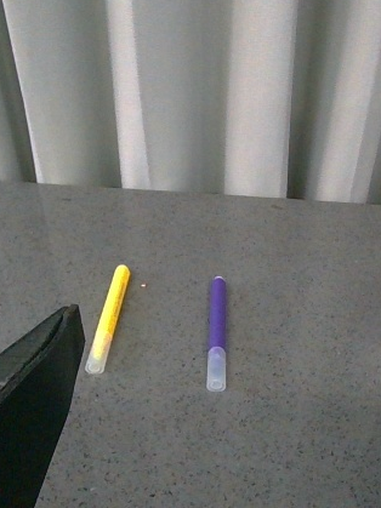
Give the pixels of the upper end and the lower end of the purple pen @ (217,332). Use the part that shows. (218,276) and (215,391)
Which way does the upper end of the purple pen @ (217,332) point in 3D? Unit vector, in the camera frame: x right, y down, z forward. x=0.06, y=-0.59, z=0.81
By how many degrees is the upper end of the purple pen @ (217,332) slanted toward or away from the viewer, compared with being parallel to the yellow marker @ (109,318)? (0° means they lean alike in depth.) Away from the viewer by 3°
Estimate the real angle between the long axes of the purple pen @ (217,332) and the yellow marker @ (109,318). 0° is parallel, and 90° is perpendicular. 3°
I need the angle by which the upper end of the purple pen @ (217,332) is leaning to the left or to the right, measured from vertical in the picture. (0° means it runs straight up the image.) To the right by 1°
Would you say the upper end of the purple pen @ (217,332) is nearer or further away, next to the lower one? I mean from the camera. Further away
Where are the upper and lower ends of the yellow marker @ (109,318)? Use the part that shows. (124,265) and (93,374)
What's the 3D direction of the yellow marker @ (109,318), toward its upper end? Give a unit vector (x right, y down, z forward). x=0.07, y=-0.63, z=0.77
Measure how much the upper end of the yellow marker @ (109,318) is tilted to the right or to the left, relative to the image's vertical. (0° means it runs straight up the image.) To the right by 16°
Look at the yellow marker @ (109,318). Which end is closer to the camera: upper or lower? The lower end
